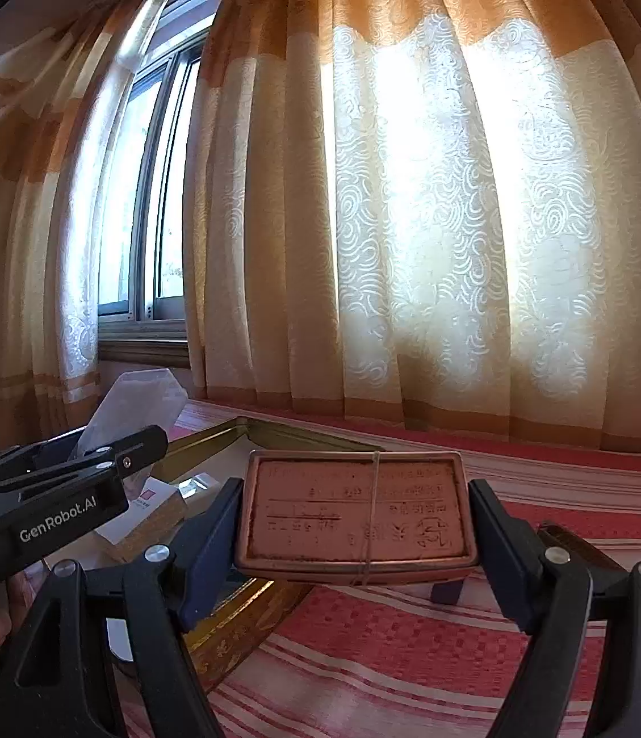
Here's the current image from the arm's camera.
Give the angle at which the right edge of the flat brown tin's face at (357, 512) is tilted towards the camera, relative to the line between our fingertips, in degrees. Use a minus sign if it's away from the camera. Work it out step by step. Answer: Normal (right, down, forward): [-0.05, -0.70, -0.72]
Line between the fingertips: [1.00, 0.00, -0.10]
Result: -1
